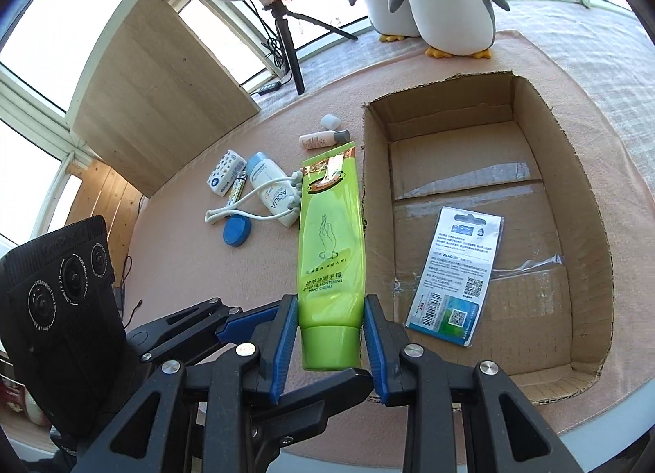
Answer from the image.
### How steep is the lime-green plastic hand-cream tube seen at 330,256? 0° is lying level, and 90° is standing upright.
4°

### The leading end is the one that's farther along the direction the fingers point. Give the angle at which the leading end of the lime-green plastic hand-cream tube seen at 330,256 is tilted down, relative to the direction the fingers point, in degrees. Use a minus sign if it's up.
-45

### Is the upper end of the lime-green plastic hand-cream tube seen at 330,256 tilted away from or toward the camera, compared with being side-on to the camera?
away from the camera

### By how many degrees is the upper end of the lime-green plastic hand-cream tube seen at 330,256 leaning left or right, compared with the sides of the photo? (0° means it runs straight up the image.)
0°

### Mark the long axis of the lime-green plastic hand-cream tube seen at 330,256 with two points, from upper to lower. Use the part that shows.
329,141 and 331,372

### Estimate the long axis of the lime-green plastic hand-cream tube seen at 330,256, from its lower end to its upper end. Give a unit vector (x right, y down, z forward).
(0.00, -0.87, 0.50)

